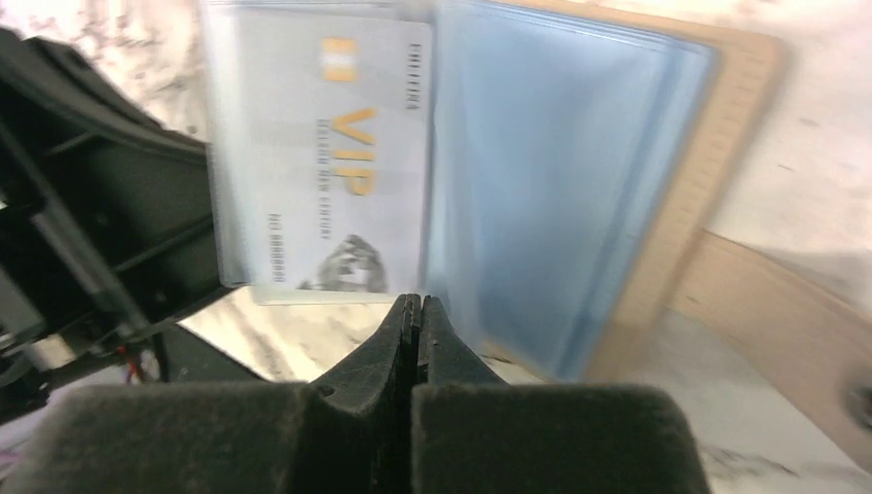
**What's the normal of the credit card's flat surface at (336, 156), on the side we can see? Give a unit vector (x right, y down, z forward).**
[0.04, 0.40, -0.92]

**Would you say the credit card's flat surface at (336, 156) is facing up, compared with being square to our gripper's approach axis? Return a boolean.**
true

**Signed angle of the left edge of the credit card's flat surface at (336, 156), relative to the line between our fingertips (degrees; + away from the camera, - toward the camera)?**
-3

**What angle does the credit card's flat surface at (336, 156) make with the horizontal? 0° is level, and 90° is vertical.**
39 degrees

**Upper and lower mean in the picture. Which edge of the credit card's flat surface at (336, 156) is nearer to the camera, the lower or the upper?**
upper

